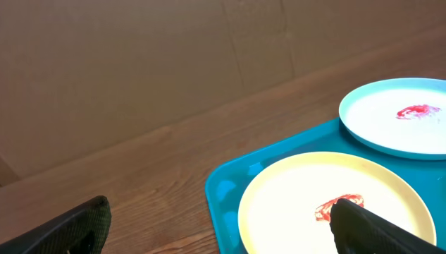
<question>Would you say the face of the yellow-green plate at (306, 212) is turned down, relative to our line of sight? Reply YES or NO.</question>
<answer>NO</answer>
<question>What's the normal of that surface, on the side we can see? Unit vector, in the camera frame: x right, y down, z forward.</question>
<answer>x=-0.30, y=-0.81, z=-0.49</answer>
